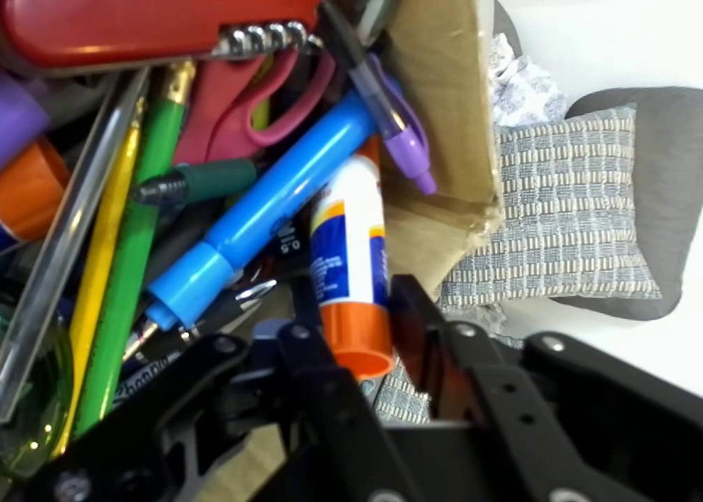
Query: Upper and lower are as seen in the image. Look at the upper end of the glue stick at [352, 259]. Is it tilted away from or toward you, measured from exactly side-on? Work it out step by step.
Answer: Ends: upper [346, 139]; lower [358, 379]
Axis, lower to upper (right, down, forward): [-0.04, -0.85, 0.53]
Result: away
